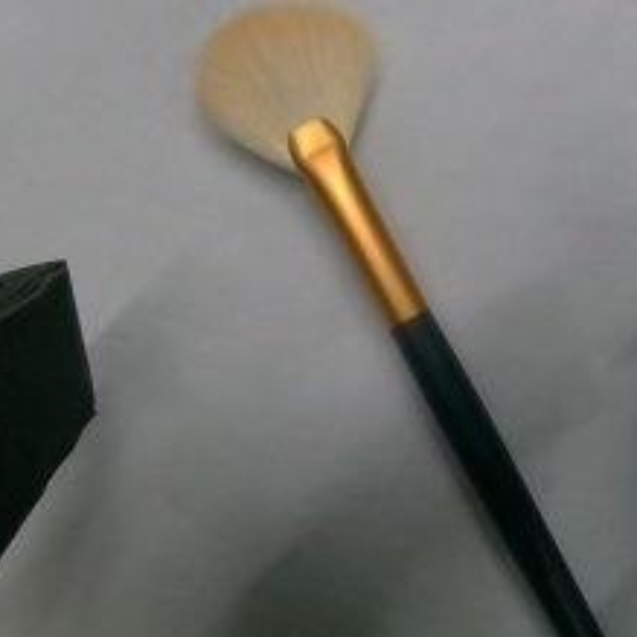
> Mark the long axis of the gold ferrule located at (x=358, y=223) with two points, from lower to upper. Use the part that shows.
(x=411, y=318) and (x=302, y=124)
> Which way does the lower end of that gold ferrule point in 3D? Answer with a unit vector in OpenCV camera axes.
(0.48, 0.87, -0.08)
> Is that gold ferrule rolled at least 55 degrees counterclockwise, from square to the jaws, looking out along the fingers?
nope
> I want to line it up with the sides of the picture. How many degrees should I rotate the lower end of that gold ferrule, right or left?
turn it left by 29 degrees
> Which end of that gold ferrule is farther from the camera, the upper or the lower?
upper
